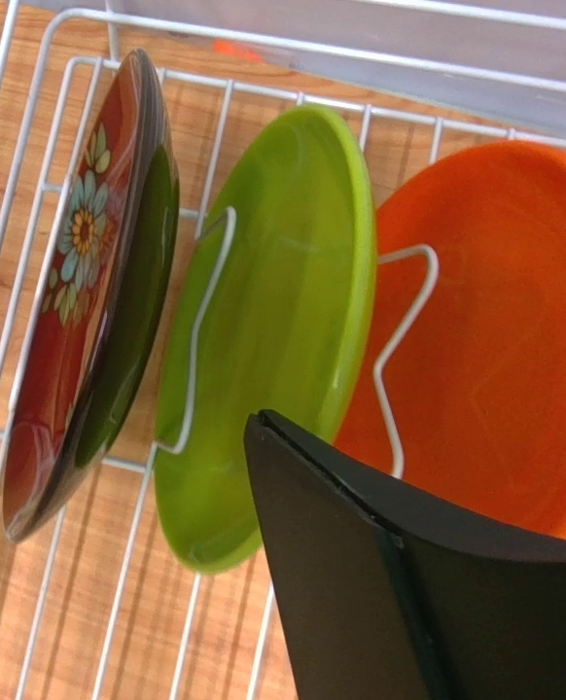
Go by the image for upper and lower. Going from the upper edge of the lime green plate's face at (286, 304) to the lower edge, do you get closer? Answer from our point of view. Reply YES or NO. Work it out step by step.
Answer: Normal (right, down, forward): x=-0.86, y=-0.19, z=-0.48
Result: YES
